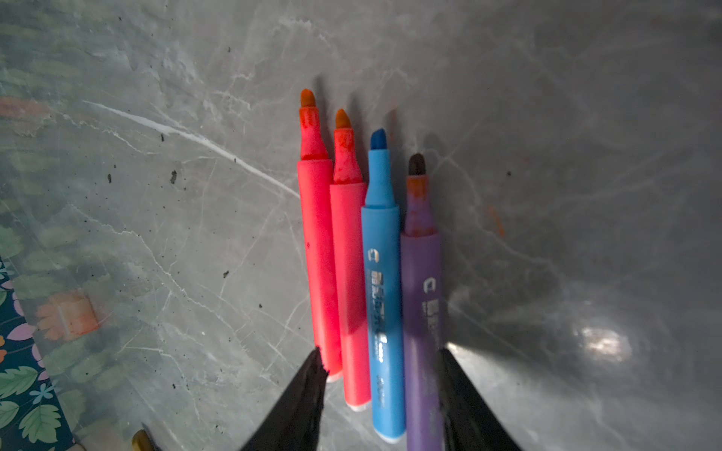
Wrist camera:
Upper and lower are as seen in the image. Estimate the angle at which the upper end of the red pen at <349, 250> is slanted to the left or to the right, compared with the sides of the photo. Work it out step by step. Ends: upper <343, 109>; lower <357, 411>
Result: to the left by 3 degrees
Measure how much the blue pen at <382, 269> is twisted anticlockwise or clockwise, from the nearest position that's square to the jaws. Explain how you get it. Ends: upper <377, 129>; lower <389, 443>
Axis, lower to upper (right, down, forward): (-0.05, -0.98, -0.19)
Fingers: (0.05, -0.47, 0.88)
Result: anticlockwise by 2 degrees
